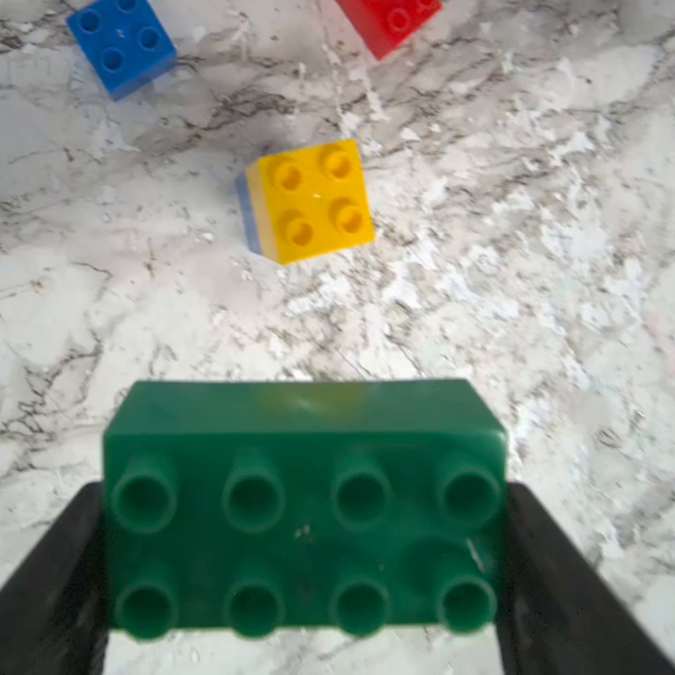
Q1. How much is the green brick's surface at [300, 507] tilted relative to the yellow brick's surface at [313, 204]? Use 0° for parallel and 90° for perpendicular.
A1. 12 deg

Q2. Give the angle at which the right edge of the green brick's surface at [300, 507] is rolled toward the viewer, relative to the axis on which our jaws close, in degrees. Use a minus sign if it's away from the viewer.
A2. 1

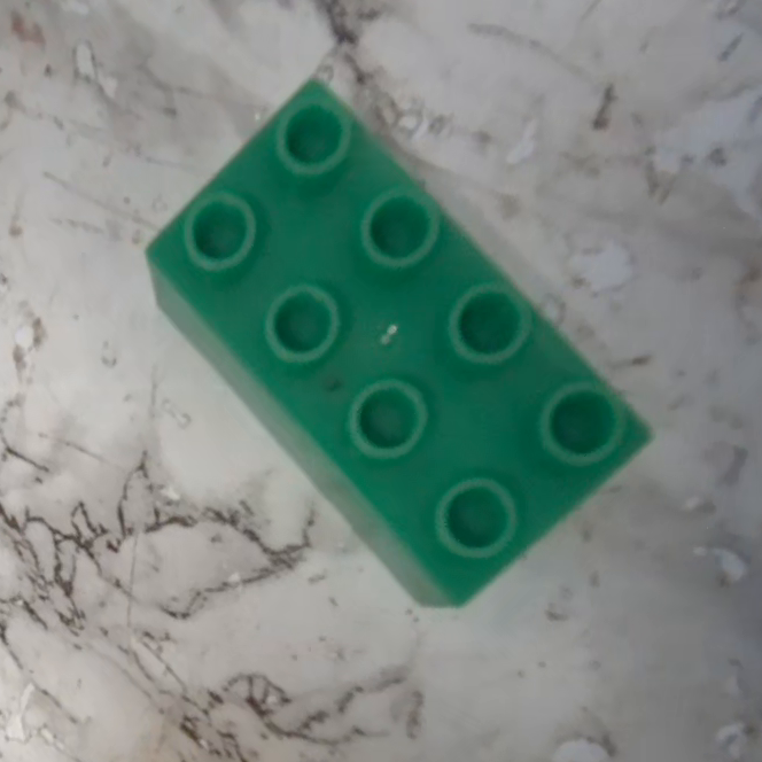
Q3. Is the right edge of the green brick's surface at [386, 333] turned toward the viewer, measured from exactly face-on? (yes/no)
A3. No

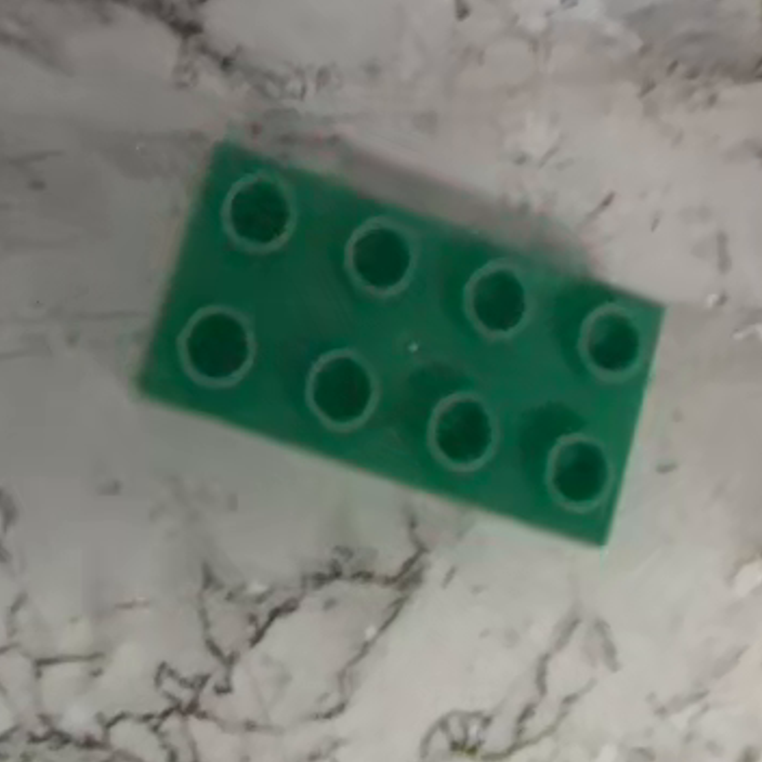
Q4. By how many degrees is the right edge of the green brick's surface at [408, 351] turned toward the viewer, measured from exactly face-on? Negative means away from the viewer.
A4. -12

